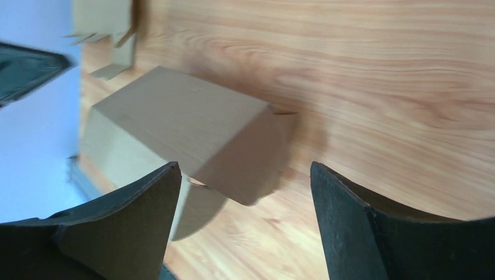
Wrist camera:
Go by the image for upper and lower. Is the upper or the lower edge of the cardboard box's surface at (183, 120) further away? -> the upper edge
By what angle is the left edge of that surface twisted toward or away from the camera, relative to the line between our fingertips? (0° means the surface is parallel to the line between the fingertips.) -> 9° away from the camera
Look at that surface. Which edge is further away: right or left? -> the left edge
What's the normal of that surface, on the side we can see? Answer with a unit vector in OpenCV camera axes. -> x=-0.17, y=-0.70, z=-0.70
